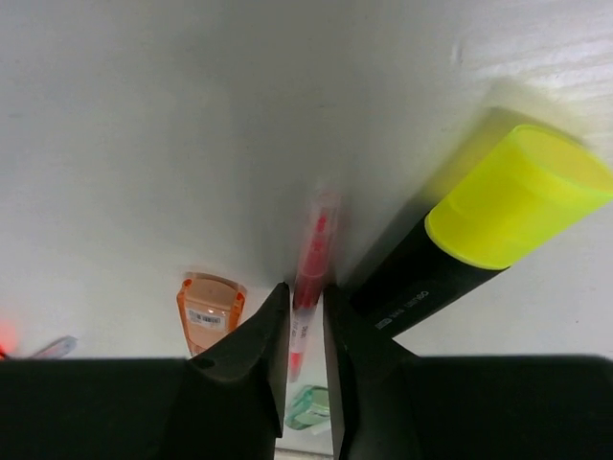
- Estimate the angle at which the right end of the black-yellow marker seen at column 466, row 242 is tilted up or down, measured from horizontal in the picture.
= Up by 39°
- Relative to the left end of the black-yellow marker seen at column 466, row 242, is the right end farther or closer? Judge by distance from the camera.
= Closer
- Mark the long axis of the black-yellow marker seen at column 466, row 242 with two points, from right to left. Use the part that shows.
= column 584, row 147 and column 366, row 322
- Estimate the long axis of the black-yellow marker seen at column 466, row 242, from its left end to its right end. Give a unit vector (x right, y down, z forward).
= (0.36, -0.56, -0.74)
